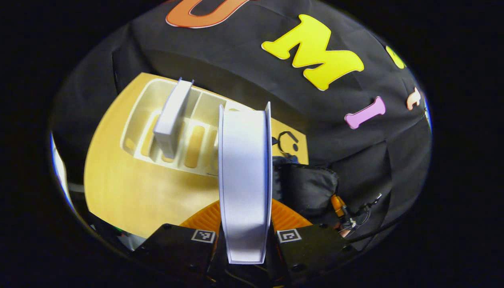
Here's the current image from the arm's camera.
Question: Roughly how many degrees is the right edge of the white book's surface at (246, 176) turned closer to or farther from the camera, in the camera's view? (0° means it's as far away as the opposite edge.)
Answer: 2 degrees farther

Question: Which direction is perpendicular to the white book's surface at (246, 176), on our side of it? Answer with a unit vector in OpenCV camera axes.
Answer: (0.09, -0.15, -0.98)

